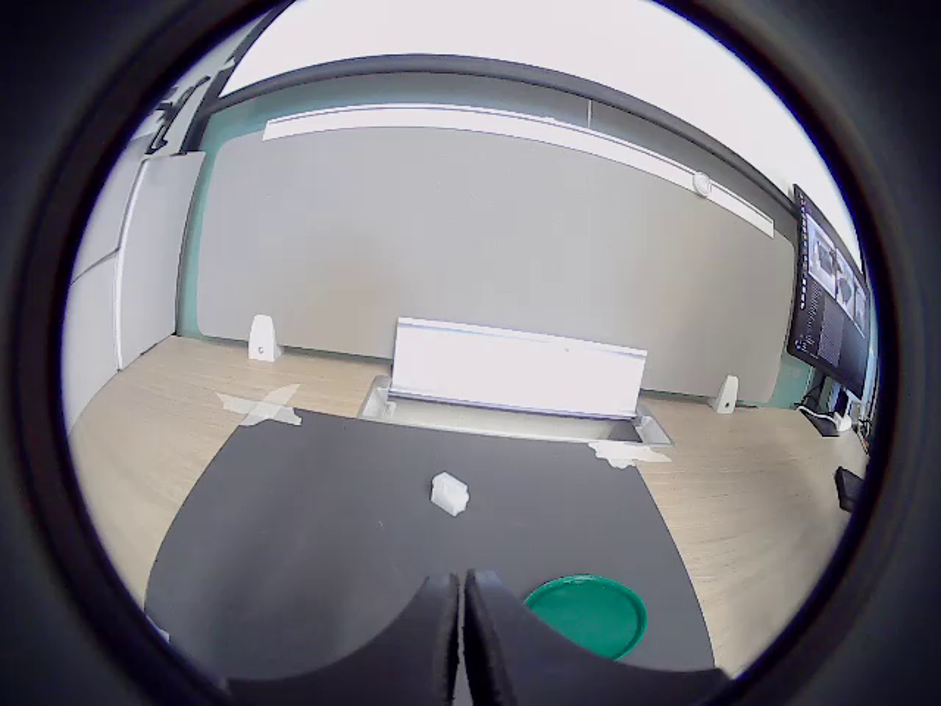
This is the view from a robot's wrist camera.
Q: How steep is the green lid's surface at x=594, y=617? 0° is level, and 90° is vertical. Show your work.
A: Normal (right, down, forward): [0.12, -0.92, -0.36]
Up: [0.13, -0.93, -0.33]
Result: 2 deg
